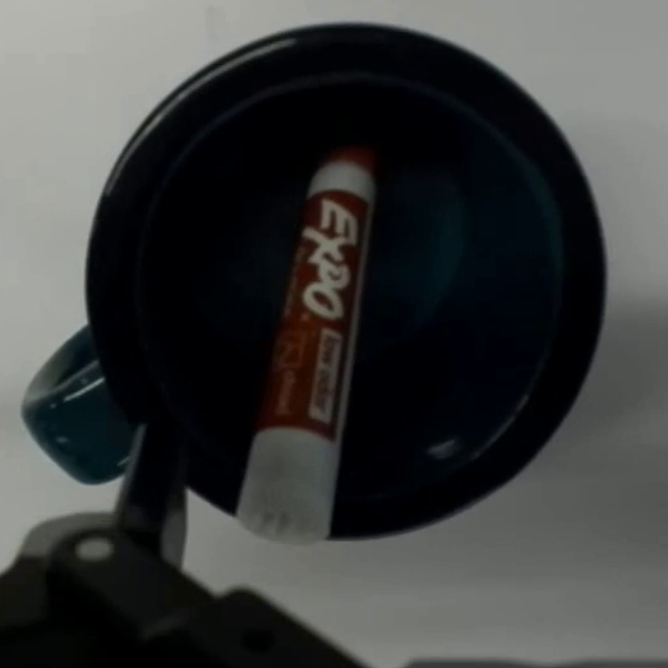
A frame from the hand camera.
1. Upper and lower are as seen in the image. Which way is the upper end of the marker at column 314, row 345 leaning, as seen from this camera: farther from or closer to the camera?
farther
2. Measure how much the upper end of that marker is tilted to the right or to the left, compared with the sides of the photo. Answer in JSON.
{"direction": "right", "degrees": 9}
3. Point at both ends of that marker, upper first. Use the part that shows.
column 346, row 147 and column 283, row 540
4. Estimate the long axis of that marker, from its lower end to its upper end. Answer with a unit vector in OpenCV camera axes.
x=0.12, y=-0.83, z=0.54
